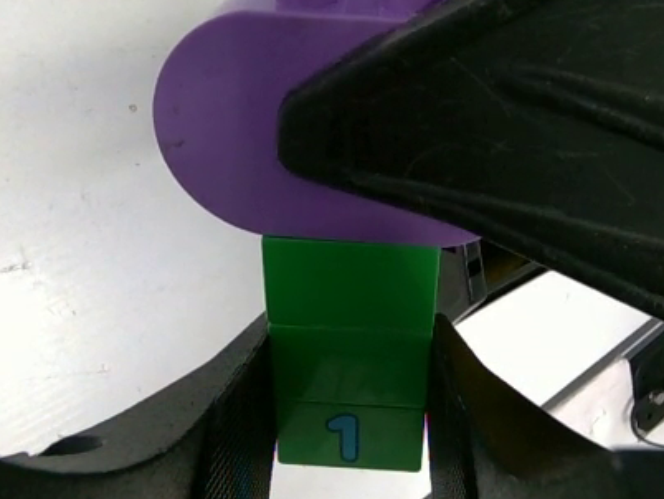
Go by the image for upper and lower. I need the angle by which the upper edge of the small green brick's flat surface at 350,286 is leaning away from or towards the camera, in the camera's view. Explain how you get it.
Normal (right, down, forward): [-0.09, 0.51, -0.85]
Result: Towards the camera by 34 degrees.

